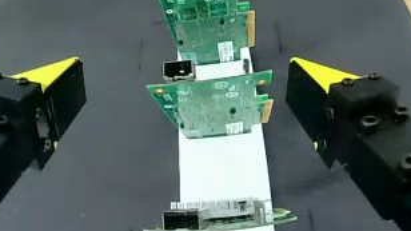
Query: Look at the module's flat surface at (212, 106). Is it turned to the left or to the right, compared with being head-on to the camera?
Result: right
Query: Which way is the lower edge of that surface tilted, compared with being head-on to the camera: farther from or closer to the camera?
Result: farther
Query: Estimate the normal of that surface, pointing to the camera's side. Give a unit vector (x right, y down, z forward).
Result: x=0.08, y=0.95, z=-0.31
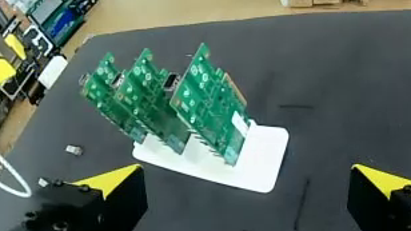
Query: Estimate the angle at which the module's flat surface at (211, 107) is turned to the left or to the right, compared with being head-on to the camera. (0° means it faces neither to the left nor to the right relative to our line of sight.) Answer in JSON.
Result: {"direction": "right", "degrees": 54}
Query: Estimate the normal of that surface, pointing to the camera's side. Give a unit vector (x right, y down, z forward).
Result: x=0.79, y=0.12, z=-0.60
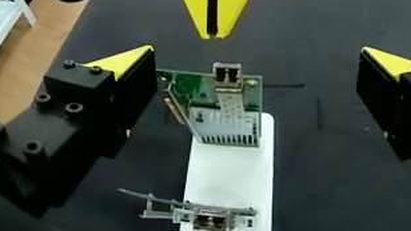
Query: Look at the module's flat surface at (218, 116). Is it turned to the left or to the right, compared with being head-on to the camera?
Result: left
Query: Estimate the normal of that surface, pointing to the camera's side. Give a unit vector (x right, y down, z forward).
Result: x=-0.12, y=0.91, z=-0.40
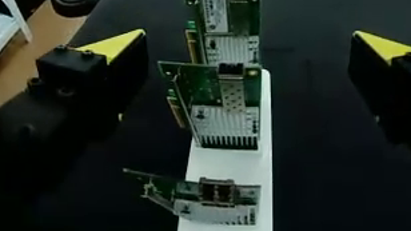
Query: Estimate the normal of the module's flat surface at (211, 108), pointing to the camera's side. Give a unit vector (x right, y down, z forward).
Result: x=-0.16, y=0.83, z=-0.53
